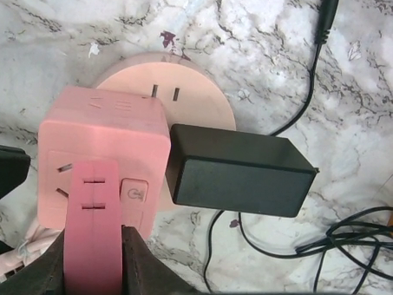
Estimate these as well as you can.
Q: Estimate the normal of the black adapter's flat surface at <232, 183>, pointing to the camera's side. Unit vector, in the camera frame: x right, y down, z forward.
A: x=0.18, y=0.45, z=-0.87
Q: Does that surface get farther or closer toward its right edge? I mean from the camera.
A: Farther.
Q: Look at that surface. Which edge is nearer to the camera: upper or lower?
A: Upper.
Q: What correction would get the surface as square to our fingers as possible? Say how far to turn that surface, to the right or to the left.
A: Turn it 1° right.
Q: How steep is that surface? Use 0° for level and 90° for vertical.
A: 4°.
